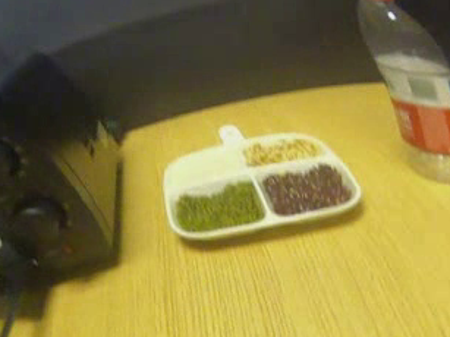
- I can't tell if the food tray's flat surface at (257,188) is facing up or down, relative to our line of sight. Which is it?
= Up.
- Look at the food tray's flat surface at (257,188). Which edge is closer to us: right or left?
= The right edge.
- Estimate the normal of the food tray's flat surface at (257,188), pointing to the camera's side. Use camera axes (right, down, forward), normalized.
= [-0.35, -0.80, -0.48]
